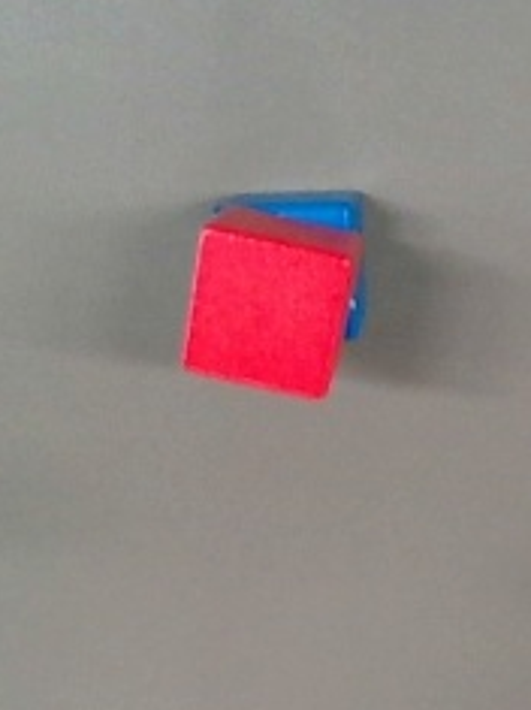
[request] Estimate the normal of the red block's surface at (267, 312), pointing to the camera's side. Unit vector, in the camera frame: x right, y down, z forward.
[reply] x=-0.17, y=0.25, z=-0.95
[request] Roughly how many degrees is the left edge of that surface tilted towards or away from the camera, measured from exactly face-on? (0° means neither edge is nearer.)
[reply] away from the camera by 10°
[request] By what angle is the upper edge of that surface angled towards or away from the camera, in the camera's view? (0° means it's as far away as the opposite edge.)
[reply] towards the camera by 13°
